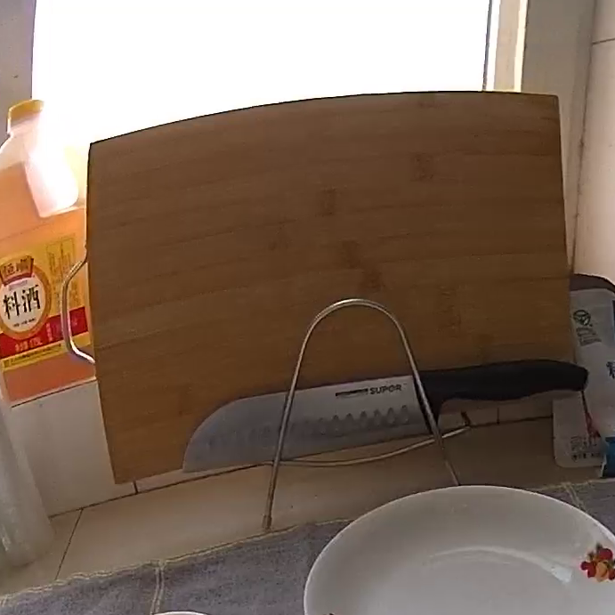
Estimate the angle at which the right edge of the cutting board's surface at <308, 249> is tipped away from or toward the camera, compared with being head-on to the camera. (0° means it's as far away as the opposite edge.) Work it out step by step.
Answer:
Normal (right, down, forward): x=0.04, y=-0.08, z=-1.00
Result: away by 2°
